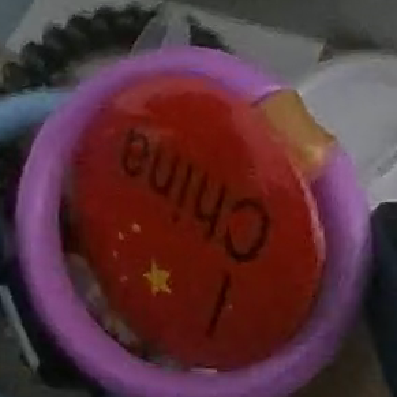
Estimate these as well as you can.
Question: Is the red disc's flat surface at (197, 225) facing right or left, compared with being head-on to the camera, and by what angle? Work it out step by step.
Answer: Normal (right, down, forward): [-0.42, 0.12, -0.90]
Result: Left by 25 deg

